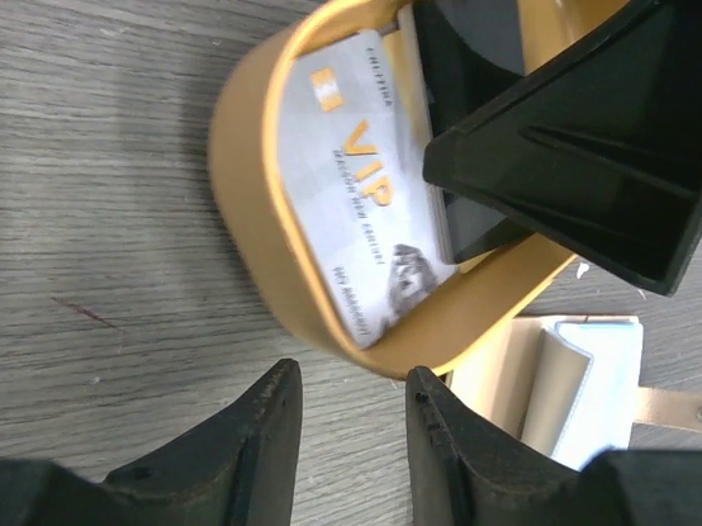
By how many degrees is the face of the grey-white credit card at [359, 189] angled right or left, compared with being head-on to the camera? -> right by 38 degrees
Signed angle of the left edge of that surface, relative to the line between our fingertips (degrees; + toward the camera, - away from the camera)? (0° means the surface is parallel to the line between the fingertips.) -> 38
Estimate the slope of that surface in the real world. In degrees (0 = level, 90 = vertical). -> 2 degrees
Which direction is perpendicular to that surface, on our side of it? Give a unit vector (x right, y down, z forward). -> (0.60, 0.06, -0.79)
